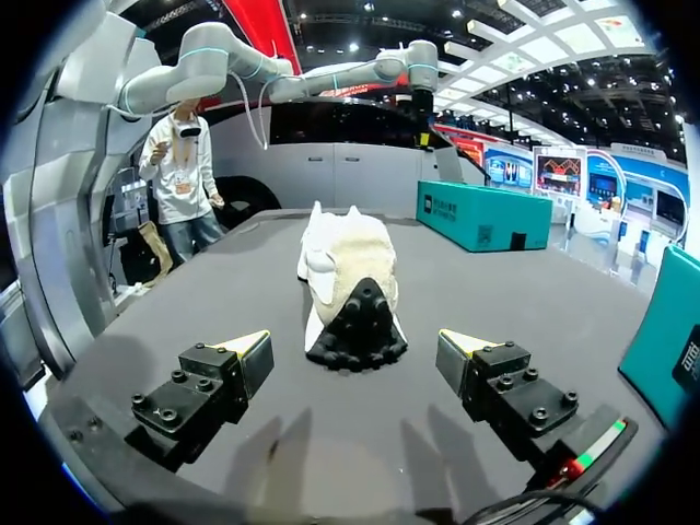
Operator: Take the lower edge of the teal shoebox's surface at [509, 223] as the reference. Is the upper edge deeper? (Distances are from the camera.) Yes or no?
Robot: no
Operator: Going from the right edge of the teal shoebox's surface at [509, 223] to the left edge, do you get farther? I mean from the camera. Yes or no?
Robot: no
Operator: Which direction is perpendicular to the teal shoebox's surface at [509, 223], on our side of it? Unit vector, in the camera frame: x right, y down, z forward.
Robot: x=0.07, y=0.35, z=-0.93
